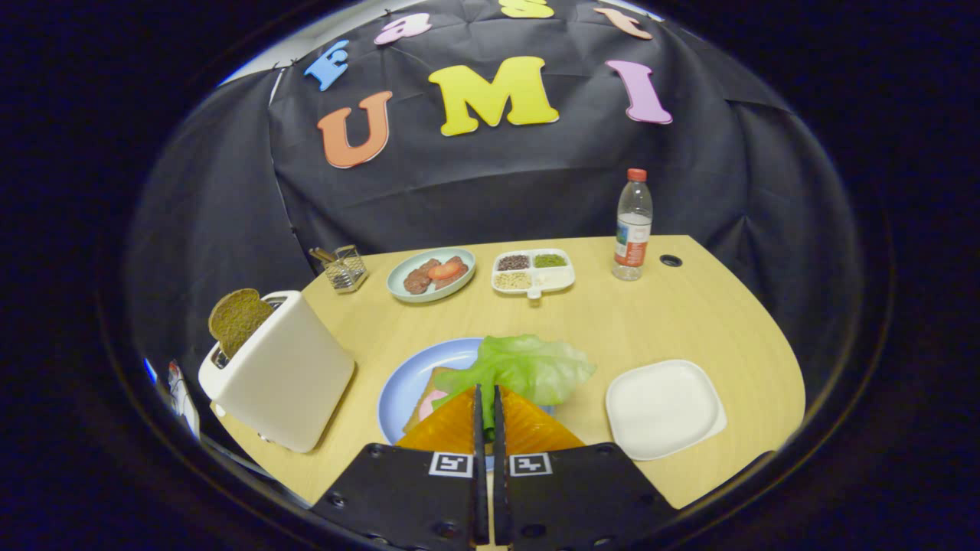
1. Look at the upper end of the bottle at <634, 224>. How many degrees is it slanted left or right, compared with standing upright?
Right by 2 degrees
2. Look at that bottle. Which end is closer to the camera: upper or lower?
Upper
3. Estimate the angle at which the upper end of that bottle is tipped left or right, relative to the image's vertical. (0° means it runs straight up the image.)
Right by 5 degrees
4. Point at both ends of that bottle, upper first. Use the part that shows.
<636, 168> and <625, 280>
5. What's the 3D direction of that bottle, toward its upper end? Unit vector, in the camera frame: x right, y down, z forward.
[-0.09, -0.89, -0.44]
